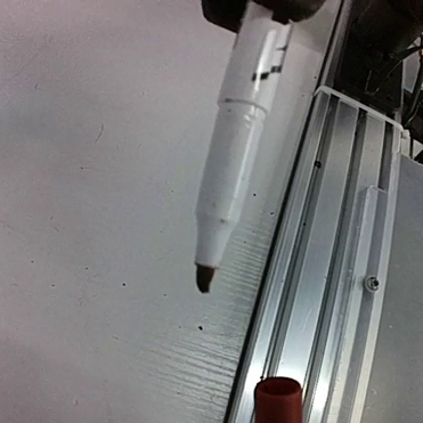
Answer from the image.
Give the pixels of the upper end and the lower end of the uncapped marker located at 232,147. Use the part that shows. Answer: 271,5 and 201,291
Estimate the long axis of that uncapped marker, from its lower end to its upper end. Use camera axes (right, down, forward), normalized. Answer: [0.21, -0.98, -0.02]
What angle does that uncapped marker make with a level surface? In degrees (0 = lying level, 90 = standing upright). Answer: 27 degrees
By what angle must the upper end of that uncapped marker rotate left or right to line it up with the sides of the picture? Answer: turn it 14 degrees left
